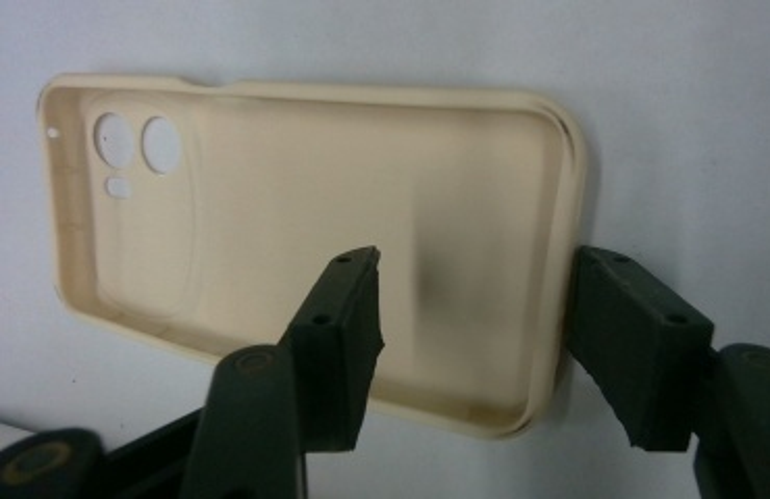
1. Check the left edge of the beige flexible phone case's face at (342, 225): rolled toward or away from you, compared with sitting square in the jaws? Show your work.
Normal (right, down, forward): (-0.45, 0.18, -0.87)
Line between the fingertips: (0.99, 0.00, -0.12)
Result: Away
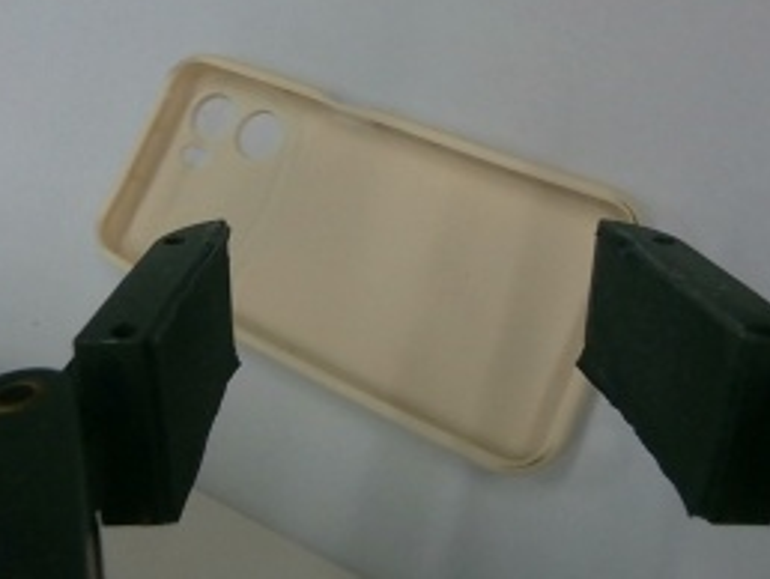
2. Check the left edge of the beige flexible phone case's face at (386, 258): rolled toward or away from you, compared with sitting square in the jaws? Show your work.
Normal (right, down, forward): (-0.29, -0.16, -0.94)
Line between the fingertips: (1.00, 0.00, 0.04)
Result: Away
